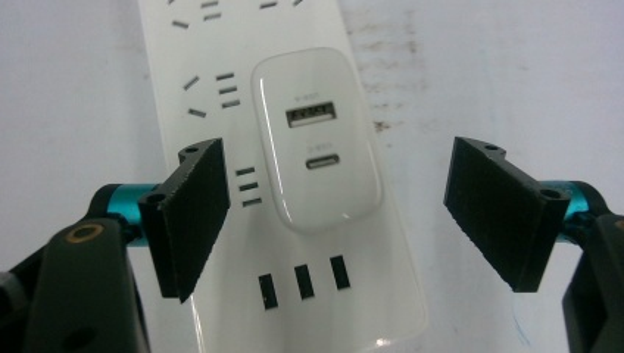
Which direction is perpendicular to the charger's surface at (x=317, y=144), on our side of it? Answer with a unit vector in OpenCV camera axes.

[0.01, -0.19, -0.98]

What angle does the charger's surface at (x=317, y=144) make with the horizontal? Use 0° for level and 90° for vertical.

0°

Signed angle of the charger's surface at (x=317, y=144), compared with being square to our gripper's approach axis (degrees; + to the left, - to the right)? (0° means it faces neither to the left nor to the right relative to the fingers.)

0

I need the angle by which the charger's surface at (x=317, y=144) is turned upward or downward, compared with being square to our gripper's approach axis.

28° upward

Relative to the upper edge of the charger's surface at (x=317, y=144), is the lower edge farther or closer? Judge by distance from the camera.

closer

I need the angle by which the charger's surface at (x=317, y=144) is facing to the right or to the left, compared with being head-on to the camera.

2° to the right

